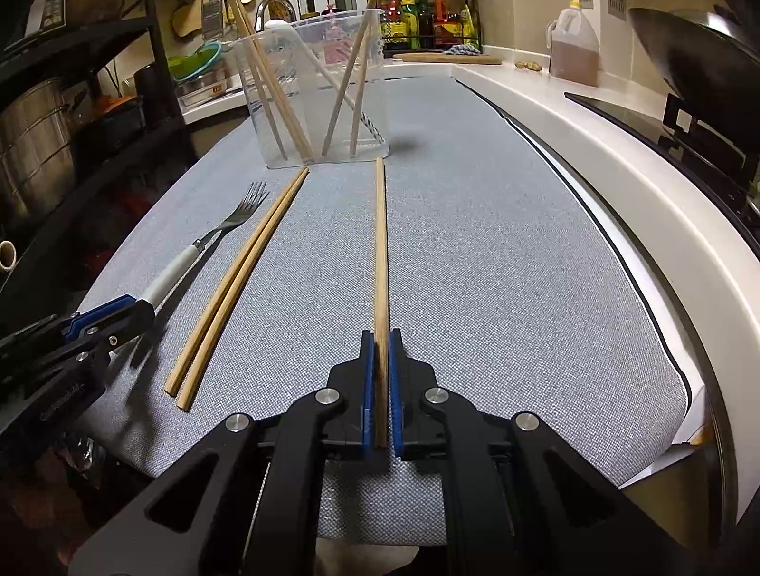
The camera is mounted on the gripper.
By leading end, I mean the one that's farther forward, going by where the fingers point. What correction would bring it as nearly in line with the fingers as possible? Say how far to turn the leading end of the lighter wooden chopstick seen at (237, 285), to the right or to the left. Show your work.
Ends: upper (308, 169); lower (182, 409)
Axis, lower to upper (right, down, forward): [0.11, -0.75, 0.65]
Fingers: [0.00, -0.32, 0.95]
Result: Turn it 7° to the left.
